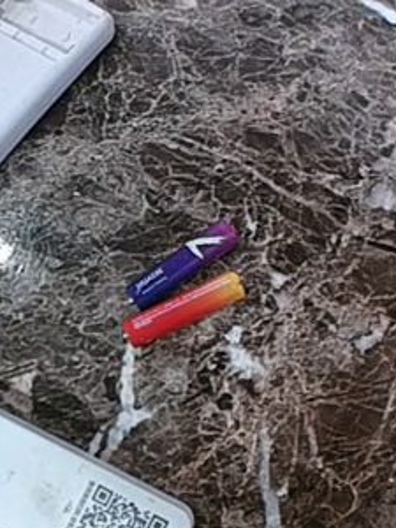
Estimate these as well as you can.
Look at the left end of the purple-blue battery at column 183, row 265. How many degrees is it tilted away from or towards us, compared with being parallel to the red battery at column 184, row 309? 3° towards us.
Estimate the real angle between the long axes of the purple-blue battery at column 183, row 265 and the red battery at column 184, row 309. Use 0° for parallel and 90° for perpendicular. 11°.
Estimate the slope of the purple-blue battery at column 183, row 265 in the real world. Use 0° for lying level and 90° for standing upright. 0°.
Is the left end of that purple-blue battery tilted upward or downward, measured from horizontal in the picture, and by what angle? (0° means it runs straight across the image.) 37° downward.
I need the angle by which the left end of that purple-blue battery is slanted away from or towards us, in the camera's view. 7° towards us.
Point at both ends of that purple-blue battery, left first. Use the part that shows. column 133, row 302 and column 233, row 227
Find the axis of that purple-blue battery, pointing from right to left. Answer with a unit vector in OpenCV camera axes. x=-0.80, y=0.59, z=-0.14
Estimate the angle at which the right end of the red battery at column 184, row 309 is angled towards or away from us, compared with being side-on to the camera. 2° away from us.
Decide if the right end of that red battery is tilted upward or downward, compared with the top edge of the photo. Upward.
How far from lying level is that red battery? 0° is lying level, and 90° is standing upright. 0°.
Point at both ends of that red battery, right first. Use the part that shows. column 242, row 282 and column 126, row 337
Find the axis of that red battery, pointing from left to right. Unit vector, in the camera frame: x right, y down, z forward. x=0.90, y=-0.43, z=0.09
